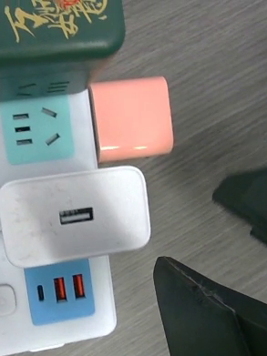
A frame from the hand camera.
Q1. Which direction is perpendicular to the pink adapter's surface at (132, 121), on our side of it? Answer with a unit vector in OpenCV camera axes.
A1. [0.34, -0.03, -0.94]

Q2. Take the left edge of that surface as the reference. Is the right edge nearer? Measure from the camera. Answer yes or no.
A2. No

